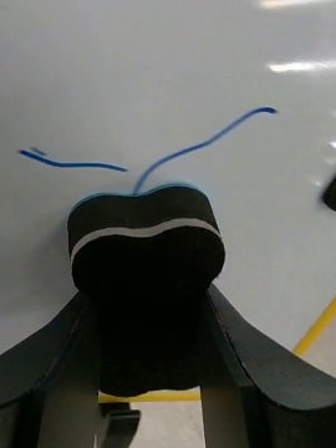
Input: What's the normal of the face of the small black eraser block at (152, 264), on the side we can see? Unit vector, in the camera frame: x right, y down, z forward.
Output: (0.13, 0.57, -0.81)
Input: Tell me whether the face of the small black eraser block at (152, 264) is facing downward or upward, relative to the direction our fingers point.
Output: upward
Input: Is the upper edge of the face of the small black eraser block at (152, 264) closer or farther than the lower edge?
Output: closer
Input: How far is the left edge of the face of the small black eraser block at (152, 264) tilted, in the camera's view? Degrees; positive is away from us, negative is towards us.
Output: -8
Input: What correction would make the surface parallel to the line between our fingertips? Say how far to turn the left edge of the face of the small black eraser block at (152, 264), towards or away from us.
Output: turn it away from us by 6°
